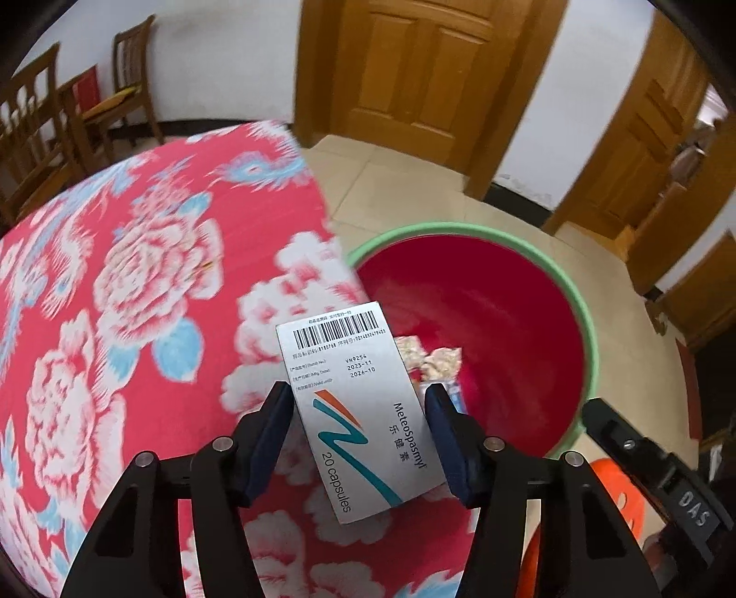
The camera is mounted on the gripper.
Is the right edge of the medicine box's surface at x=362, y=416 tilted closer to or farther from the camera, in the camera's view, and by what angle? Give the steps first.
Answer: Normal (right, down, forward): [0.14, -0.50, -0.86]
Result: farther by 7 deg
